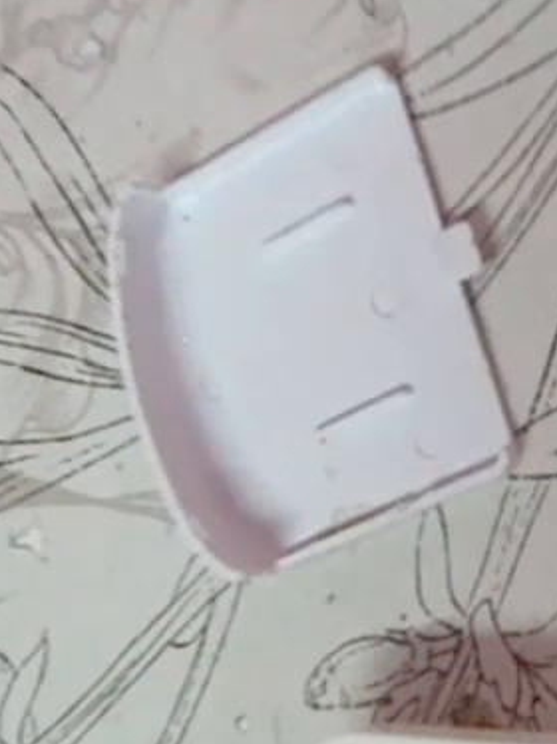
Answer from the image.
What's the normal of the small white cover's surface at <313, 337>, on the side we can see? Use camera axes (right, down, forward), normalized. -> (-0.55, -0.04, -0.83)
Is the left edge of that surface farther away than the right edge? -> yep
